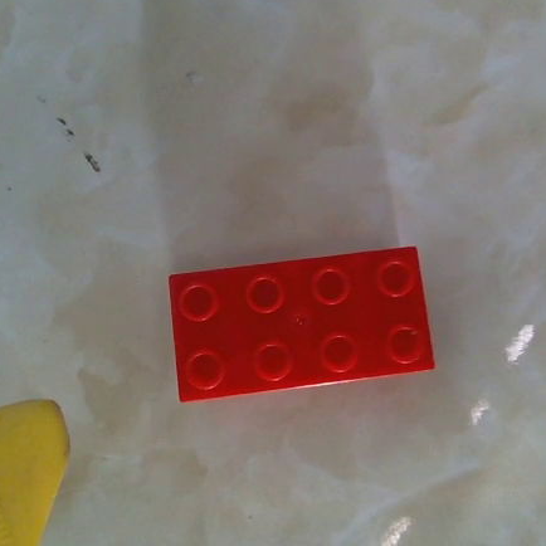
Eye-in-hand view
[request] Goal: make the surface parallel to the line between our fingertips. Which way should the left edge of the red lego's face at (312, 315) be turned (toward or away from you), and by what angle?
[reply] Turn it 2° away from me.
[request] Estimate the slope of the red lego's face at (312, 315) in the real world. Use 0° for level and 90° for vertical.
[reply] 2°.
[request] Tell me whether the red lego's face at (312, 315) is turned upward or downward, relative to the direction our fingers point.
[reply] Up.
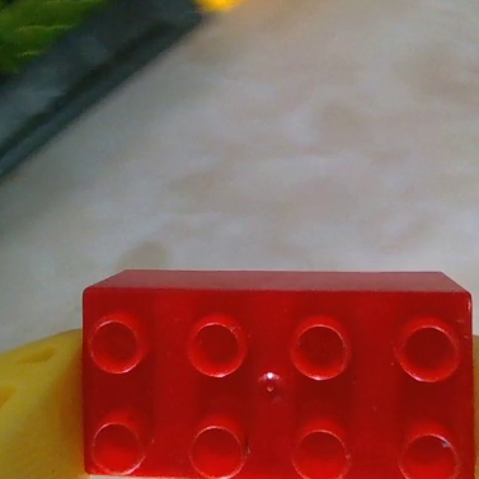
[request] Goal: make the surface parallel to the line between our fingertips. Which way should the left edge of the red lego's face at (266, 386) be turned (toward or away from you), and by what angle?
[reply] Turn it 5° toward me.
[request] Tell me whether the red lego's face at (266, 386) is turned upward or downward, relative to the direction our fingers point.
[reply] Up.
